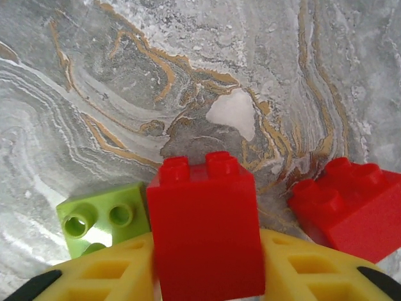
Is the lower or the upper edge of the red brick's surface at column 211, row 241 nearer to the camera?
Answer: Upper.
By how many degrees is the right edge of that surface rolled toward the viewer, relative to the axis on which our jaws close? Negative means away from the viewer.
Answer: -4
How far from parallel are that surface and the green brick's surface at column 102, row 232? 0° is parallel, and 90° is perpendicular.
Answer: 4°.
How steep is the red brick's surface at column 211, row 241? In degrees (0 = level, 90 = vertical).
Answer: 0°.
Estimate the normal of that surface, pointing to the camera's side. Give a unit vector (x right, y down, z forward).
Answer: [0.04, 0.11, -0.99]
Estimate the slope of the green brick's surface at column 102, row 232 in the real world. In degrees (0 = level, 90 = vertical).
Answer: 4°.
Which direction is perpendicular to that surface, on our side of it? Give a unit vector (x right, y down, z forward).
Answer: [0.00, 0.04, -1.00]
